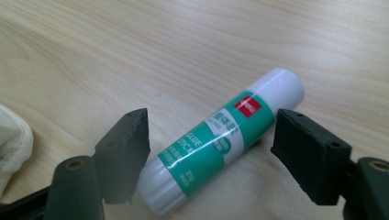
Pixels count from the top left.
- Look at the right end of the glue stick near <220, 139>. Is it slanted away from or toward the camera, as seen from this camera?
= away
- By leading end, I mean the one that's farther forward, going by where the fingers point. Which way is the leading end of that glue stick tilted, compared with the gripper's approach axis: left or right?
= right
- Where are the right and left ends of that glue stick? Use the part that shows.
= <294, 74> and <146, 203>
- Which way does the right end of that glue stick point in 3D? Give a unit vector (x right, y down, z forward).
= x=0.76, y=-0.61, z=0.24
